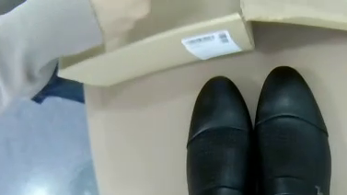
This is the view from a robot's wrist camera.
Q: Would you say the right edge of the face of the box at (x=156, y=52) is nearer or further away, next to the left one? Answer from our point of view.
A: further away
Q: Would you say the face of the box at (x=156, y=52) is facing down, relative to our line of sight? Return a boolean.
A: true
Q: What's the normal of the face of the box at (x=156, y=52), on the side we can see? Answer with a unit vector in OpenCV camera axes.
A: (0.13, 0.97, -0.20)
